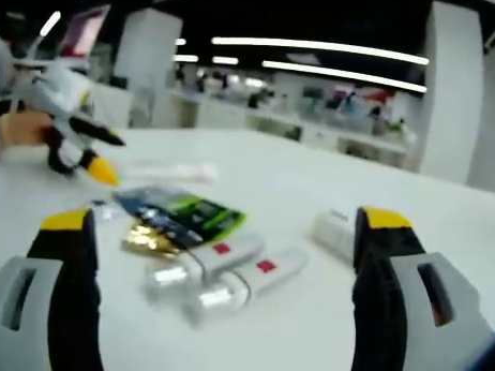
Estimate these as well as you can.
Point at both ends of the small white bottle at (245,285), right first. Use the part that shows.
(303,251) and (183,311)
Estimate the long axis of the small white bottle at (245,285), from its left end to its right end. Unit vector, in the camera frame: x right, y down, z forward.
x=0.76, y=-0.21, z=0.61
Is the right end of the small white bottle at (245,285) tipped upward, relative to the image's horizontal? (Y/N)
Y
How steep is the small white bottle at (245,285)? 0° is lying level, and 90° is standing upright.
7 deg.
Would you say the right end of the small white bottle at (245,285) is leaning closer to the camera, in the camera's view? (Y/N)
N
